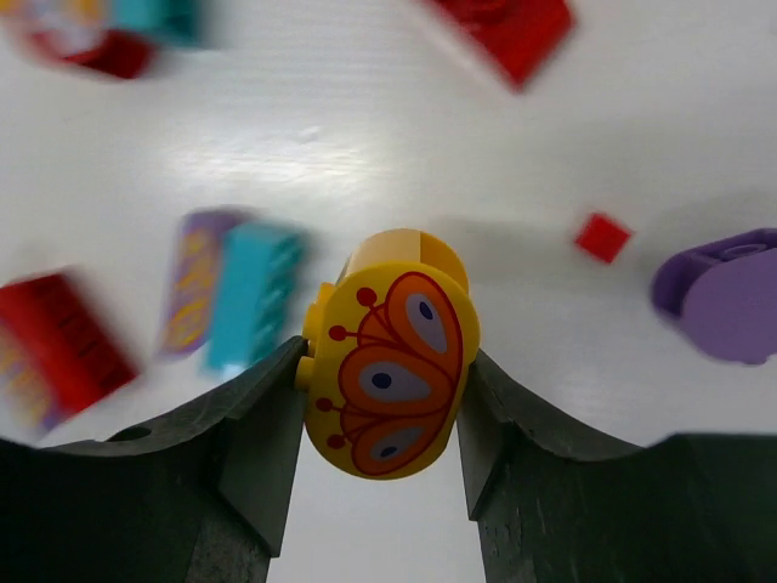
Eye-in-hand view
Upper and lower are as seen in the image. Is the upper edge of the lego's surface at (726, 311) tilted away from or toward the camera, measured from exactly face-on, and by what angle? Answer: Toward by 18°.
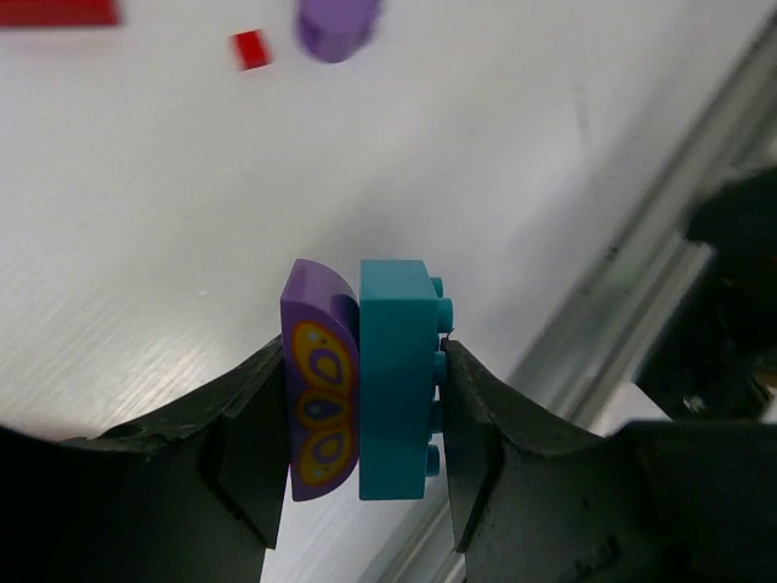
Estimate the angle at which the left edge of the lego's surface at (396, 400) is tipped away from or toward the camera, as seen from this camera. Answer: Toward by 3°.
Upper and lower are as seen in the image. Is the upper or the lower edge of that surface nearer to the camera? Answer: Upper.
